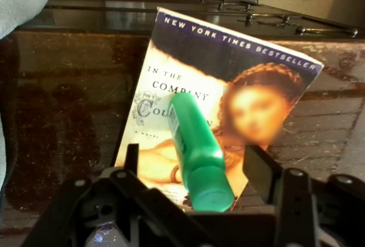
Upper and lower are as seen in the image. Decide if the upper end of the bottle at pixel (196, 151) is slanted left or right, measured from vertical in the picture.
left
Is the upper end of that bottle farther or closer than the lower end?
farther
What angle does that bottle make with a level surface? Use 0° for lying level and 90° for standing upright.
82°
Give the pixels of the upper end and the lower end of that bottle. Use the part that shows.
(178, 92) and (217, 213)
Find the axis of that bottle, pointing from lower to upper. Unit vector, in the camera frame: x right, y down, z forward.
(-0.18, -0.62, 0.77)
